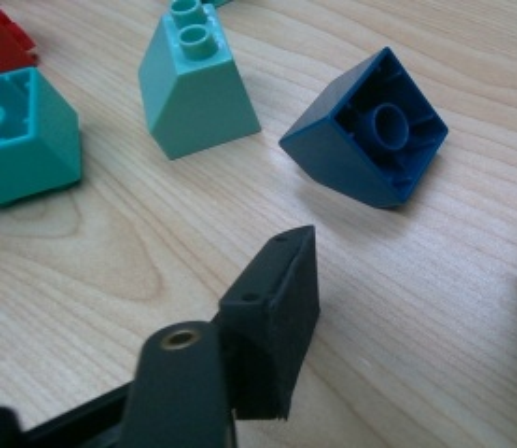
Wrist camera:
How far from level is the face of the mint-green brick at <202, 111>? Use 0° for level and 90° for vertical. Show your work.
Normal (right, down, forward): (0.22, 0.74, -0.63)
Up: (-0.28, -0.51, -0.81)
Result: 86 degrees
